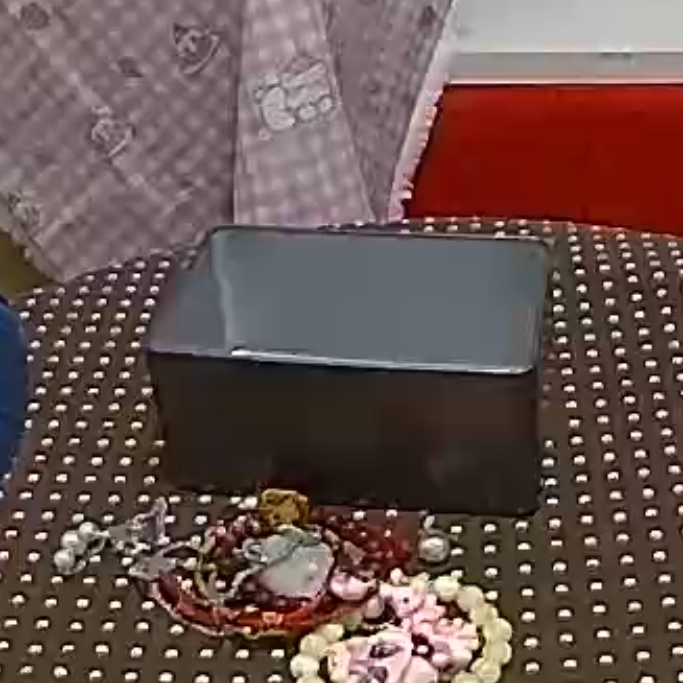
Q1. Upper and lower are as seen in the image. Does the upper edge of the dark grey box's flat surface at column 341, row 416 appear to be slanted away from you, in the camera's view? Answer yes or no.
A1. No

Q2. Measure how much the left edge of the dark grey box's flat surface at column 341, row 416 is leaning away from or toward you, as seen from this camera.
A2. 14° away from me

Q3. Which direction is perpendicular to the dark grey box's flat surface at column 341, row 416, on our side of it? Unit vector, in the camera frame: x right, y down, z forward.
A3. x=-0.20, y=0.56, z=-0.80

